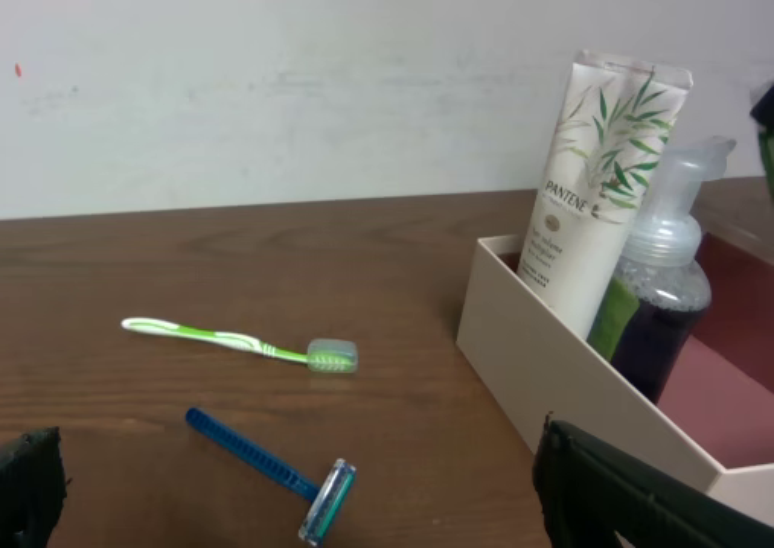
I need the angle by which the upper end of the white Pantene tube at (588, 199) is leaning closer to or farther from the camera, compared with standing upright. 8° farther from the camera
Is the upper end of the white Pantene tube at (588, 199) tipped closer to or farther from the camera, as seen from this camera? Closer to the camera
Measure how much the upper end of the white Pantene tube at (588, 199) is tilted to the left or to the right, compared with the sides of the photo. 17° to the right
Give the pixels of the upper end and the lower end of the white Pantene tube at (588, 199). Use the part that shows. (632, 52) and (549, 328)
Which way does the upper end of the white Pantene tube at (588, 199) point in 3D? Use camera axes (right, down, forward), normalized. [0.13, -0.91, -0.38]
